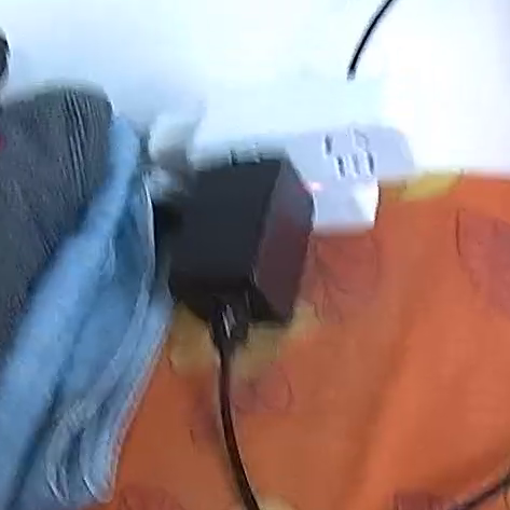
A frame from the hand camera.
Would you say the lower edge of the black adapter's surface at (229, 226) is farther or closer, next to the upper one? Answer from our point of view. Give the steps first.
Normal (right, down, forward): x=-0.39, y=-0.54, z=-0.74
Result: closer

